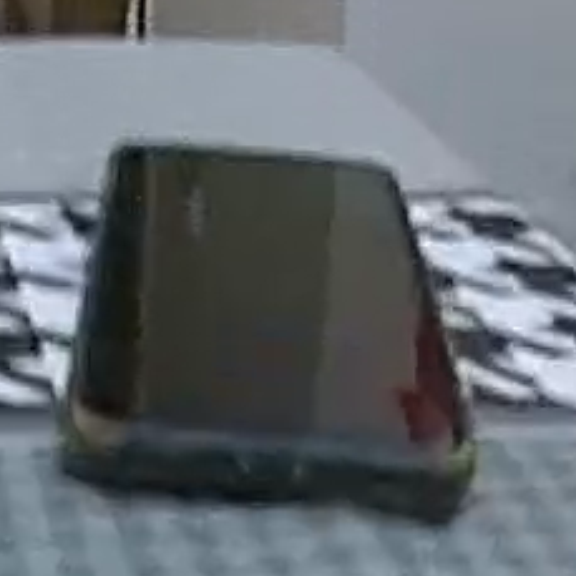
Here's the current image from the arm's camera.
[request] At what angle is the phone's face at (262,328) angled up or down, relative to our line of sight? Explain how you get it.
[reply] Normal (right, down, forward): [0.09, -0.91, -0.41]
Result: 64° up.
